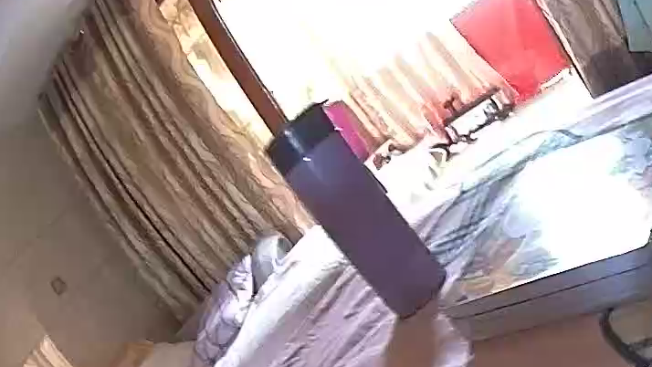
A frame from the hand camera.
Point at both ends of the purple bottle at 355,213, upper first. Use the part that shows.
287,123 and 429,301

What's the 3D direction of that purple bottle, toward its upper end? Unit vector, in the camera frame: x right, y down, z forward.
(-0.65, -0.76, -0.03)

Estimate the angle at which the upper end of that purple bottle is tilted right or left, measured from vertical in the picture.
Left by 39°

